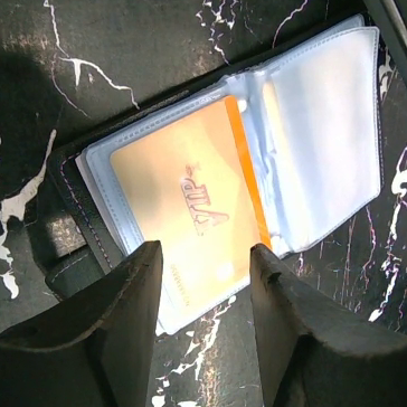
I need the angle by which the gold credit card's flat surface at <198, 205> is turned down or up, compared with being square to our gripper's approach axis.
27 degrees up
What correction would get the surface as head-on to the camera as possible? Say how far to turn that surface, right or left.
turn it 31 degrees left
